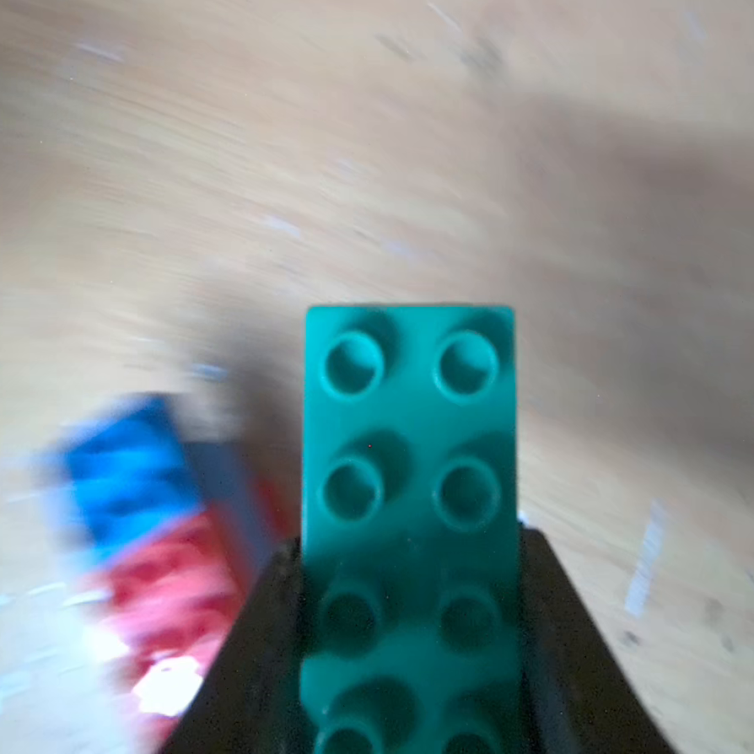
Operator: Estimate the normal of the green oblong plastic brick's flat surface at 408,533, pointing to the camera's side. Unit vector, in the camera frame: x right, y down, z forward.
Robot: (-0.05, 0.05, -1.00)
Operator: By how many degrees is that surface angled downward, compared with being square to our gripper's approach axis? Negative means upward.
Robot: -36
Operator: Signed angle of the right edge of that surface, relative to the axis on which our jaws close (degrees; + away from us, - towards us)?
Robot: -1
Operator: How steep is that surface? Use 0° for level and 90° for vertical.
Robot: 8°
